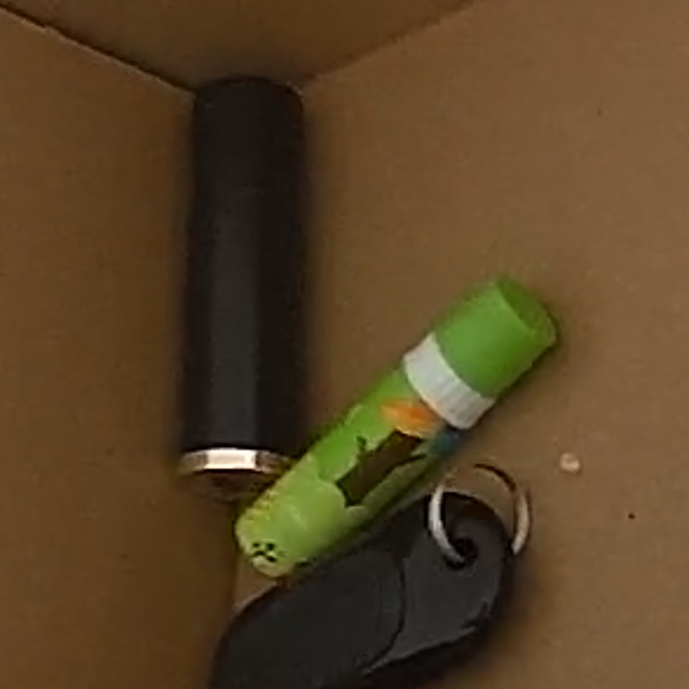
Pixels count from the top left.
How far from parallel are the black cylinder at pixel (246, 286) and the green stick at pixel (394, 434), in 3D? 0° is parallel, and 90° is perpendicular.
60 degrees

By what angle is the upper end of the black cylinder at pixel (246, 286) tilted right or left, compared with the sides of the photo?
2 degrees right

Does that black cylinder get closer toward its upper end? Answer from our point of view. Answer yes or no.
no

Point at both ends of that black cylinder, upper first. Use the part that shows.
(251, 75) and (238, 497)

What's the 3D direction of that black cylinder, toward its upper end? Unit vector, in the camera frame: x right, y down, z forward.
[0.02, -0.93, 0.37]

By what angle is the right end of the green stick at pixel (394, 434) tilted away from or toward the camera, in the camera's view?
21 degrees toward

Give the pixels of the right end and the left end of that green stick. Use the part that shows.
(536, 295) and (249, 571)

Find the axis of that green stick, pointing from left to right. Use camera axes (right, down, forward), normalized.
[0.67, -0.67, -0.33]

